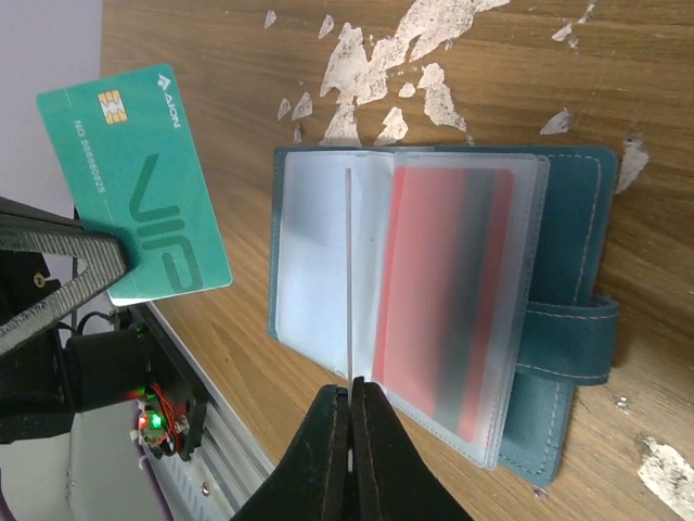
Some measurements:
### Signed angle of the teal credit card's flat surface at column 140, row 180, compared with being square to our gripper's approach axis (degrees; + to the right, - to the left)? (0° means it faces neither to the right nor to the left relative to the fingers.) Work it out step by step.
Normal (right, down, forward): [-0.02, 0.26, -0.97]
Fingers: [0.00, -0.44, 0.90]
Result: -1

